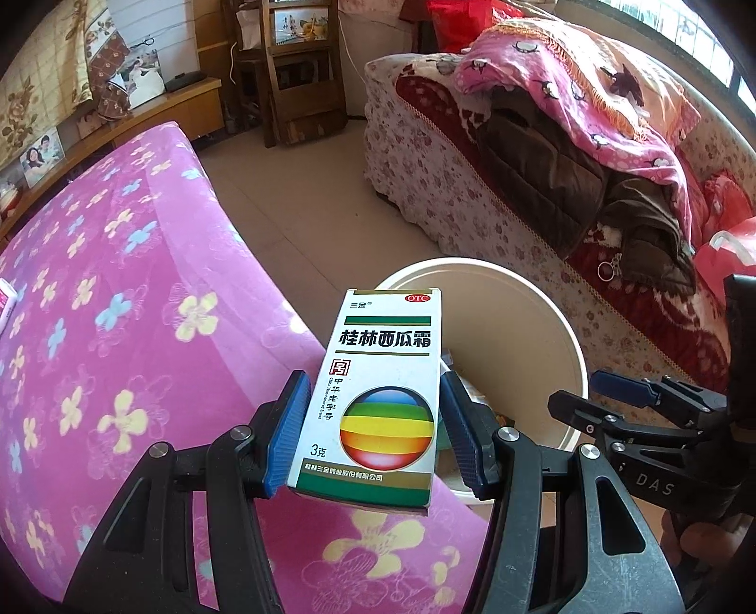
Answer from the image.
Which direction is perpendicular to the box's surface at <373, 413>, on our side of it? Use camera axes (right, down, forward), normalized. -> [-0.08, -0.63, -0.77]
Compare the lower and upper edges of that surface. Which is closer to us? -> Lower.
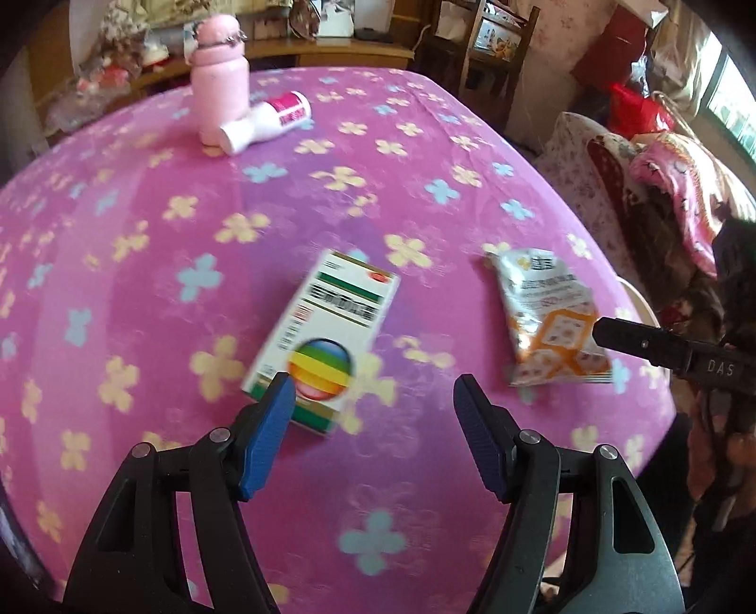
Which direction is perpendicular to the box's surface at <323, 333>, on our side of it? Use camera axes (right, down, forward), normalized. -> [0.16, -0.50, -0.85]
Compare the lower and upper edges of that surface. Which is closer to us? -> Lower.
